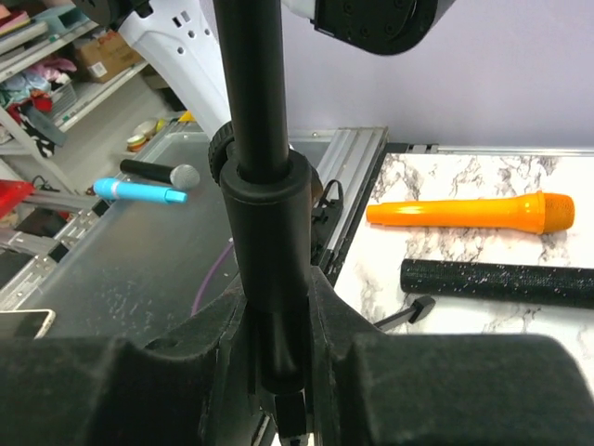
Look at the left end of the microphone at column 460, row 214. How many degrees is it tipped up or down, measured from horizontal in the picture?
1 degree down
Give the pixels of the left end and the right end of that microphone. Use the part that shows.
column 367, row 215 and column 574, row 213
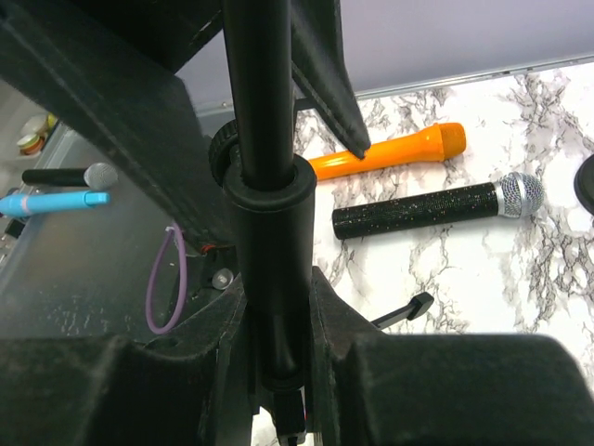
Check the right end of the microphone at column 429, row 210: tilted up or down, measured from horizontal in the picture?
up
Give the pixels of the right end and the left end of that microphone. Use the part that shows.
column 543, row 191 and column 333, row 226
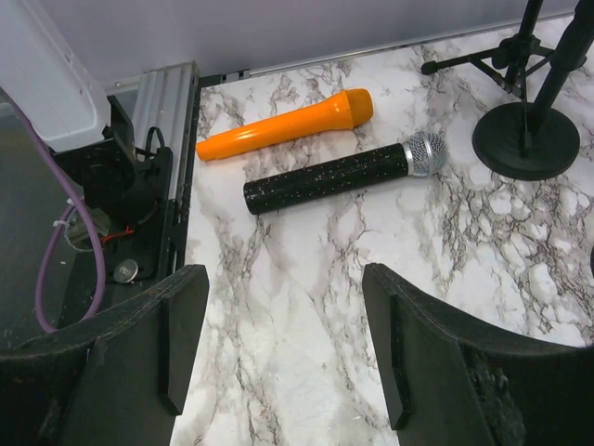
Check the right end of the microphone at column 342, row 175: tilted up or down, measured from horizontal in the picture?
up
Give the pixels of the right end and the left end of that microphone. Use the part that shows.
column 446, row 146 and column 245, row 202
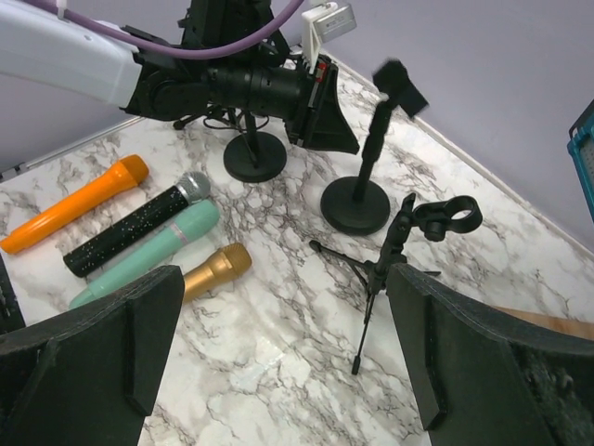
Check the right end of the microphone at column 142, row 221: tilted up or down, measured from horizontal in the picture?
up
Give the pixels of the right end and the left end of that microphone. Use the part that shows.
column 206, row 177 and column 71, row 271
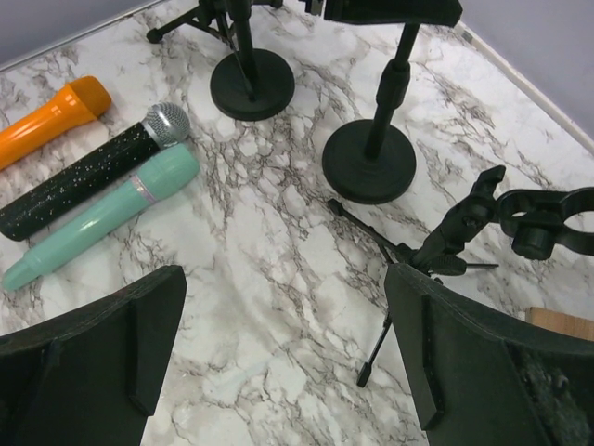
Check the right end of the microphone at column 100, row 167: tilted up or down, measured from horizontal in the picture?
up
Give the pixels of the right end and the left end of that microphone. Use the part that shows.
column 185, row 113 and column 0, row 231
